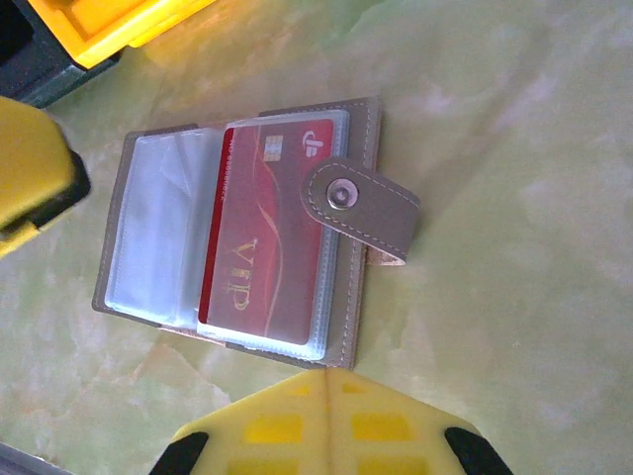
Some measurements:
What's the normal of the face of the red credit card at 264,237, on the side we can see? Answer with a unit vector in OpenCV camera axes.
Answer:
[-0.45, -0.15, -0.88]
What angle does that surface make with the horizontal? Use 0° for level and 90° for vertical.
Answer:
4°
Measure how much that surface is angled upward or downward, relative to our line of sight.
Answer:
upward by 10°
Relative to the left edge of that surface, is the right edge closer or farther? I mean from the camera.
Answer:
closer
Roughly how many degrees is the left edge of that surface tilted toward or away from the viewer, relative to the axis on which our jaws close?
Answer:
away from the viewer by 25°
